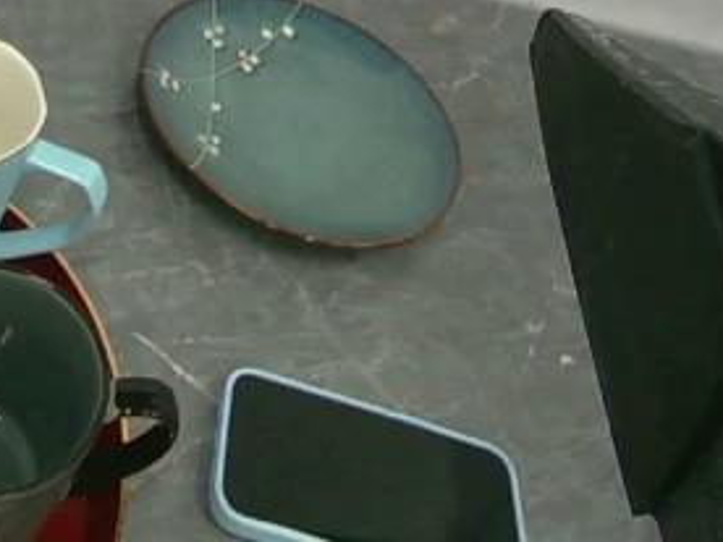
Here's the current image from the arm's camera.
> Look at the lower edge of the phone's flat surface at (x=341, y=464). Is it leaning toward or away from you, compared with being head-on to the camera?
Toward
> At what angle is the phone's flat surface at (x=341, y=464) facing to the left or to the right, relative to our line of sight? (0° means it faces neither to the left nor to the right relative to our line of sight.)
Right by 27 degrees
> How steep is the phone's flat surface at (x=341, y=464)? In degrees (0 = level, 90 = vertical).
1 degree
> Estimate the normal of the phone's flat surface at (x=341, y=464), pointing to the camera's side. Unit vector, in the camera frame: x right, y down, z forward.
[0.42, -0.57, -0.71]
